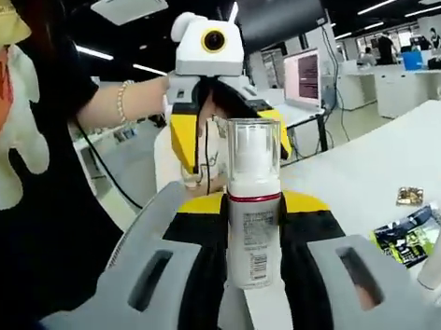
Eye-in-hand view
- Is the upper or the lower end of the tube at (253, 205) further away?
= The lower end
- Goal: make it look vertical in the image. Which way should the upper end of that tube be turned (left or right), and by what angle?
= 0°
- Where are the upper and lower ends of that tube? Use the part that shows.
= (253, 119) and (253, 288)
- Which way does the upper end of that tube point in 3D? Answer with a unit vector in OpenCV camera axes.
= (-0.02, -0.97, -0.24)
